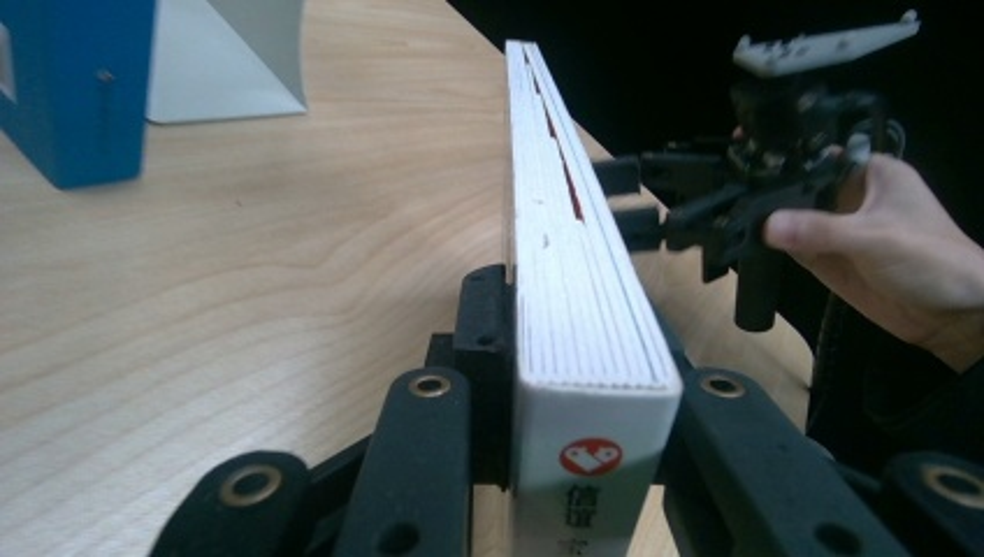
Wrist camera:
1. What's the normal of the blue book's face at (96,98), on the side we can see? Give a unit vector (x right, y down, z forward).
[0.67, 0.72, -0.20]
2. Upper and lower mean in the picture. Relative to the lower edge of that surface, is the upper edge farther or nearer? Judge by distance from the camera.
Nearer.
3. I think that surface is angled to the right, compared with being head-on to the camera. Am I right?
Yep.
